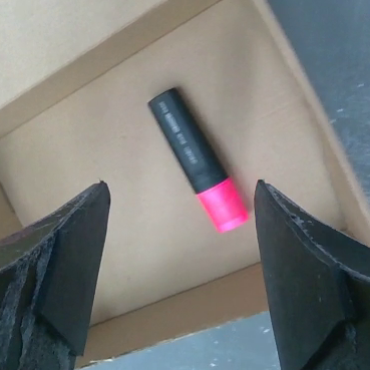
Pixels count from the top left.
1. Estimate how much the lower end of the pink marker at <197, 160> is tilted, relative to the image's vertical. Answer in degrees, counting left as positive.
-30
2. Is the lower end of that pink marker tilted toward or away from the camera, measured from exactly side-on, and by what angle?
away by 2 deg
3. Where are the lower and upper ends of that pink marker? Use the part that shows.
<236, 227> and <159, 94>
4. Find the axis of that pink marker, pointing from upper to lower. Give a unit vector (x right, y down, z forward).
x=0.50, y=0.86, z=0.08
